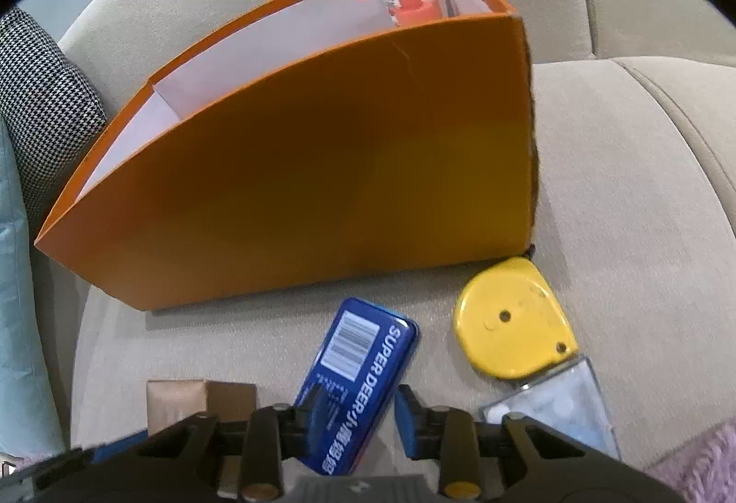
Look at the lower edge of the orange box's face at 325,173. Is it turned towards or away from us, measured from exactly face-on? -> away
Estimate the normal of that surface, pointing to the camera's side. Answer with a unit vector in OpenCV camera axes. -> x=-0.03, y=0.84, z=-0.55
